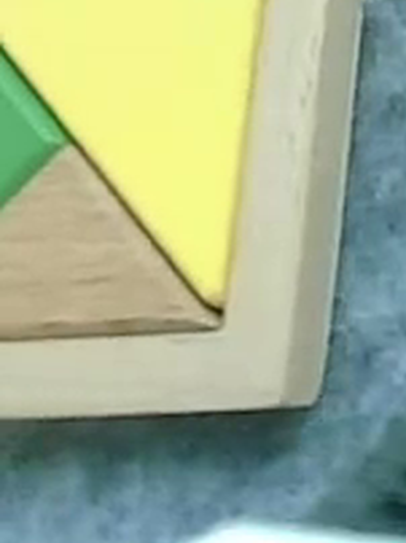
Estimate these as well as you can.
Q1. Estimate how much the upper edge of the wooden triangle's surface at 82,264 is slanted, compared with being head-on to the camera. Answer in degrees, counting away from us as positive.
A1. 7

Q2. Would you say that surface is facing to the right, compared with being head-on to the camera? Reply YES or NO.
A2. NO

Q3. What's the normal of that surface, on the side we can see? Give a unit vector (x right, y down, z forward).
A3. (-0.58, -0.09, -0.81)

